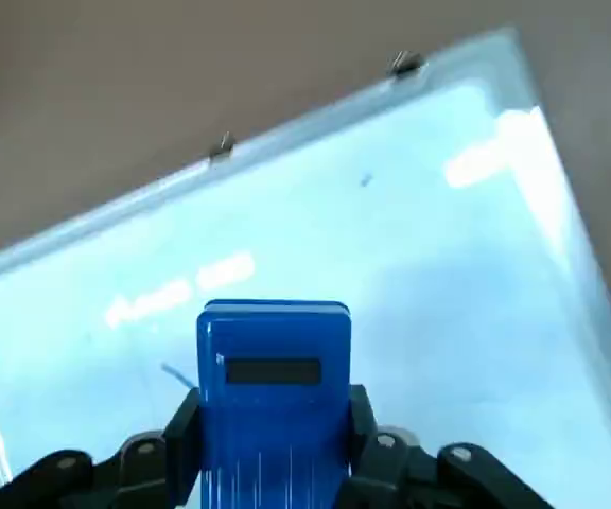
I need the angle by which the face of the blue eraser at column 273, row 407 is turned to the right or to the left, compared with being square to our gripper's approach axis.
3 deg right.
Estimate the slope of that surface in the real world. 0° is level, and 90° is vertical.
18 deg.
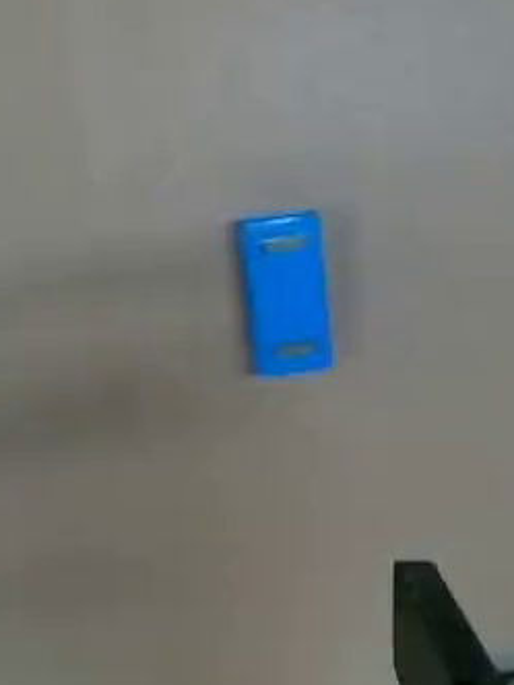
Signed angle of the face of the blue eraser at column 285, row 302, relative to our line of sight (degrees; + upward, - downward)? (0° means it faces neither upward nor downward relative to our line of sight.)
-10
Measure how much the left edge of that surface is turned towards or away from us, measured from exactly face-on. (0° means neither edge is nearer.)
6 deg towards.
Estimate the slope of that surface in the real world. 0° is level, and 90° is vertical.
2 deg.
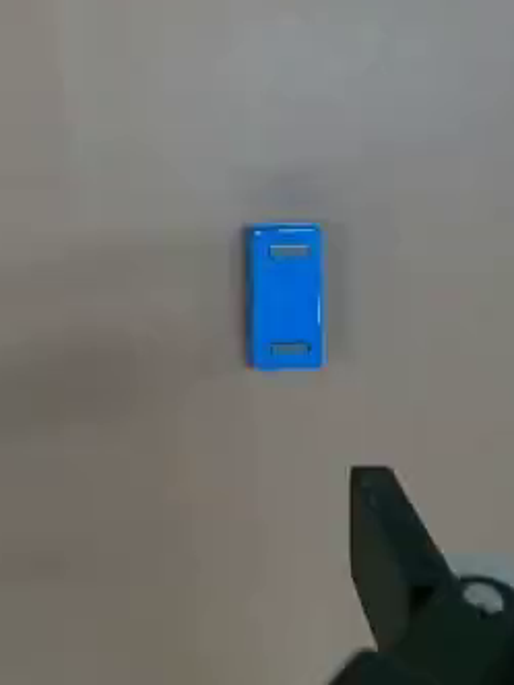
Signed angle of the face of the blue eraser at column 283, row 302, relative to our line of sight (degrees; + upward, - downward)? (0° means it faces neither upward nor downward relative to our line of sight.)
-12
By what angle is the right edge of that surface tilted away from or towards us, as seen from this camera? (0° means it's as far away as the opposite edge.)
4 deg away.
